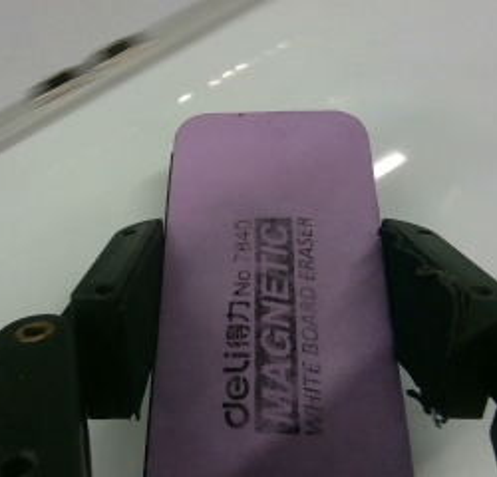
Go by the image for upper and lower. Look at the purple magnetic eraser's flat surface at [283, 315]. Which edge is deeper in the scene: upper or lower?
The upper edge.
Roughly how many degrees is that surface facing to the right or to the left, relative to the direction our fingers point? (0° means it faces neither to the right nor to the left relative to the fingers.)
To the left by 2°.
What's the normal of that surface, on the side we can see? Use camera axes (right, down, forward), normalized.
(0.02, -0.43, -0.90)
